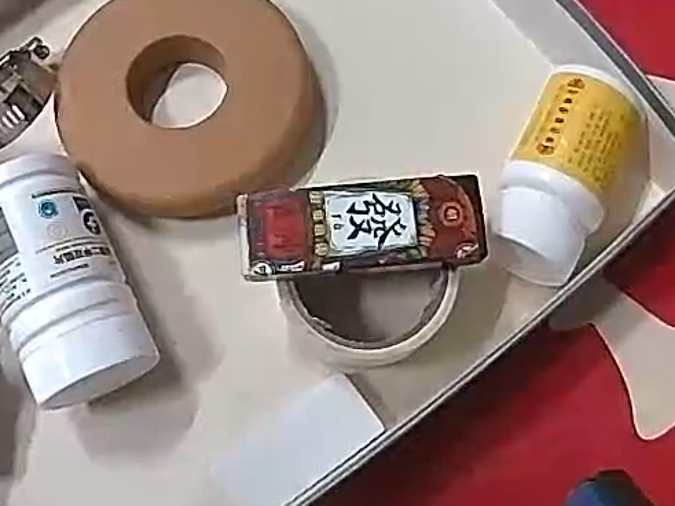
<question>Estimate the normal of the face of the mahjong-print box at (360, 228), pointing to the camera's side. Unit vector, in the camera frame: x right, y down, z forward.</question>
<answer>[0.04, -0.21, -0.98]</answer>
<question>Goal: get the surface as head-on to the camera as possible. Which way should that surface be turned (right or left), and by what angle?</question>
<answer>turn it 4 degrees left</answer>
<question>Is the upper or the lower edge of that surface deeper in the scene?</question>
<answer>upper</answer>
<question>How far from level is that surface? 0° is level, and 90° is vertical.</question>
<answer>2 degrees</answer>
